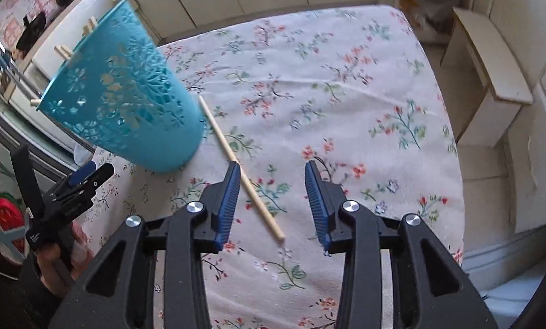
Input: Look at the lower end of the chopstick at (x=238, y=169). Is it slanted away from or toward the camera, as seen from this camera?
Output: toward the camera
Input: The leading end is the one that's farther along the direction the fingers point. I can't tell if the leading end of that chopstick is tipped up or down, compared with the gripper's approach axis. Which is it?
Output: up
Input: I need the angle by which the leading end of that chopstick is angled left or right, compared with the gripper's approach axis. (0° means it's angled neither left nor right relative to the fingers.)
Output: 35 degrees left
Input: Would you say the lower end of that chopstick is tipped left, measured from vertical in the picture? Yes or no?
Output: no
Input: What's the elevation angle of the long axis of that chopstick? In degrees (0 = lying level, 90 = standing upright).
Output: 1 degree
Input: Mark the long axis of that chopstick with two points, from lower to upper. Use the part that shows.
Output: (x=283, y=241) and (x=199, y=95)
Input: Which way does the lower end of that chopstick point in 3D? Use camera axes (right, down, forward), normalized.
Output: x=0.51, y=0.73, z=-0.45
